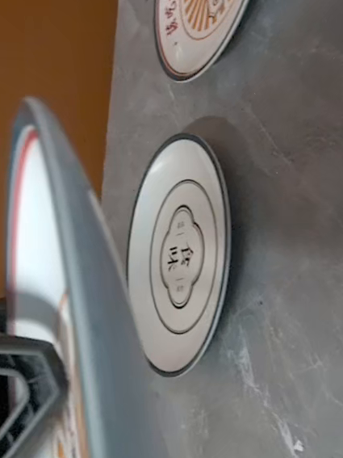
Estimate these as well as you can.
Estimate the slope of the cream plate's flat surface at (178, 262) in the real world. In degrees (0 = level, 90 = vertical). 1°.
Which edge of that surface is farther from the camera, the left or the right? Left.
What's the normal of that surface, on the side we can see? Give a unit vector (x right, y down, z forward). (-0.89, -0.10, -0.44)
